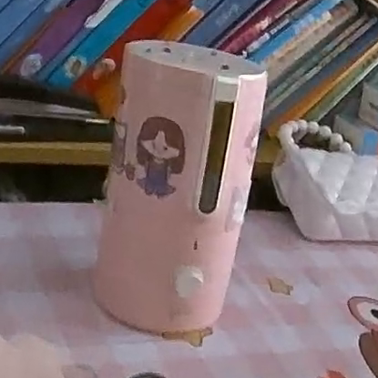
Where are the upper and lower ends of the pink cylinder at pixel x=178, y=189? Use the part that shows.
x=204, y=48 and x=146, y=331

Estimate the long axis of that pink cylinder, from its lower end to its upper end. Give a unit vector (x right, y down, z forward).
(0.21, -0.91, -0.34)

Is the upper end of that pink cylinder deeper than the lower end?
no

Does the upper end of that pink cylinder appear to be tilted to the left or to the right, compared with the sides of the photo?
to the right

